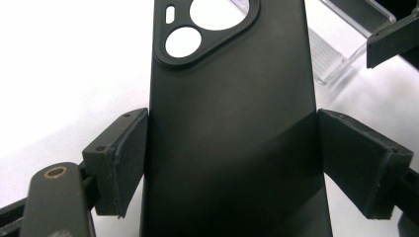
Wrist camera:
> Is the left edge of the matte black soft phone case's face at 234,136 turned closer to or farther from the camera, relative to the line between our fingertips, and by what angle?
5° farther from the camera.
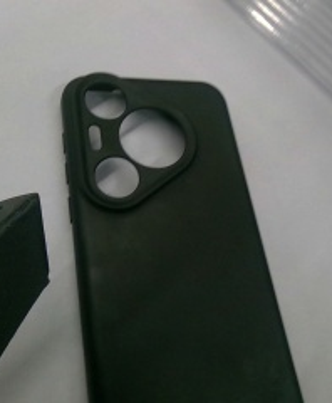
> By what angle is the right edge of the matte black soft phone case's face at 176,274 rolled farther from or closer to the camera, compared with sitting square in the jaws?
16° farther from the camera.
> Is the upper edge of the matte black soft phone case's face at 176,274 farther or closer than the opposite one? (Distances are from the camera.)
Farther.
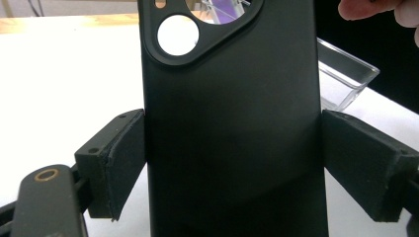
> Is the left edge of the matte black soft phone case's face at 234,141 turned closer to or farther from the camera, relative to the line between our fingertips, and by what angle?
6° farther from the camera.
